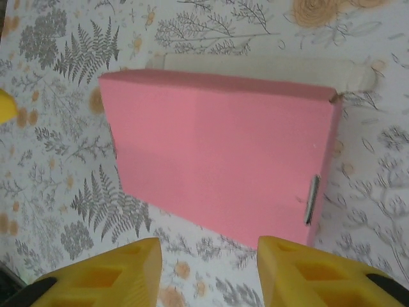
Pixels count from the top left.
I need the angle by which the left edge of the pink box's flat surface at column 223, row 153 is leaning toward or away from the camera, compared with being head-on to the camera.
away by 32°
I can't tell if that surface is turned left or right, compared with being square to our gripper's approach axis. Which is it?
left
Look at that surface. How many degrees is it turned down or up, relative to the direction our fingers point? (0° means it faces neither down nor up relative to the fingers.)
down by 2°
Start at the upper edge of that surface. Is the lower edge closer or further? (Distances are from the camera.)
further
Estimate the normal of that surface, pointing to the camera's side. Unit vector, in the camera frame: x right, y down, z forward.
[-0.54, 0.39, -0.74]
